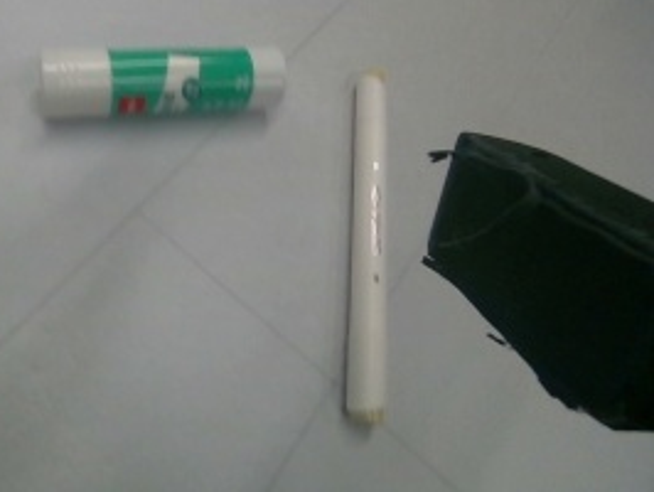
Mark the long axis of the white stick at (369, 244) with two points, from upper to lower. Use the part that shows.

(370, 72) and (366, 423)

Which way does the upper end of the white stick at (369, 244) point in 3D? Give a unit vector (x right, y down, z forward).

[0.05, -0.91, 0.42]

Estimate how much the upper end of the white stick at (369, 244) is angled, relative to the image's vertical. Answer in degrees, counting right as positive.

1

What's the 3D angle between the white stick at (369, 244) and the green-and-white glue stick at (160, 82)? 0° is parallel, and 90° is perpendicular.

70°

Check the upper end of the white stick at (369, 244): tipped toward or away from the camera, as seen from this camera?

away

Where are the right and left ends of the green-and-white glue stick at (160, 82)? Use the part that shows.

(284, 80) and (39, 85)

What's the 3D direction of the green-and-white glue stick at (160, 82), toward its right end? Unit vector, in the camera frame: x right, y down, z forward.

[0.85, -0.10, 0.52]

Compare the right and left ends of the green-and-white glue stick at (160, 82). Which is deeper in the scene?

right

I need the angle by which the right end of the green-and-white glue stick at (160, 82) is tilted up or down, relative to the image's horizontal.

1° up

